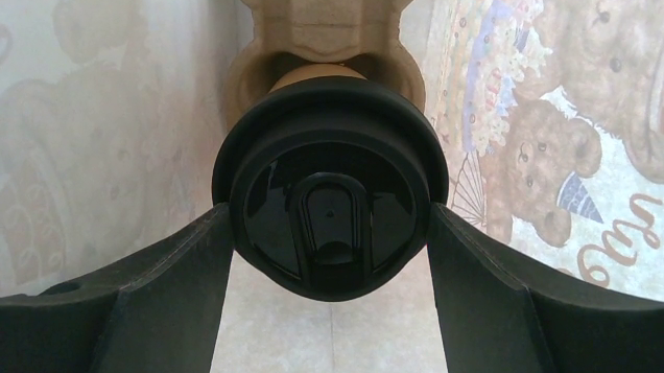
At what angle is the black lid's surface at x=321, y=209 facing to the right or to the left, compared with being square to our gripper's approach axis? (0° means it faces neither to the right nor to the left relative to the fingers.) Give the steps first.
Normal (right, down, forward): (0.00, 0.50, -0.87)
Fingers: (0.01, -0.80, 0.59)
Result: 1° to the right
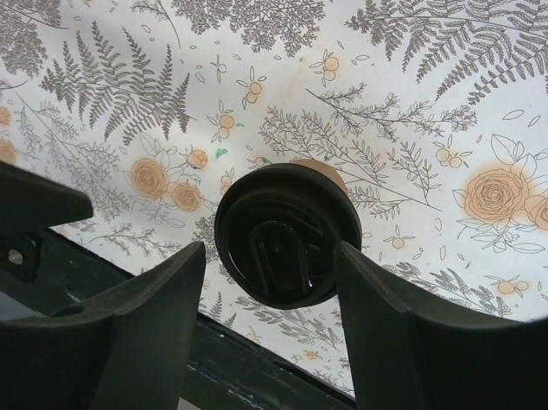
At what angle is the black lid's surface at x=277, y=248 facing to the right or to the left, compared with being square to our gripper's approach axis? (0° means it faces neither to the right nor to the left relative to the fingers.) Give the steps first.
Normal (right, down, forward): (-0.31, 0.41, -0.86)
Fingers: (0.00, -0.76, 0.65)
Result: 20° to the left
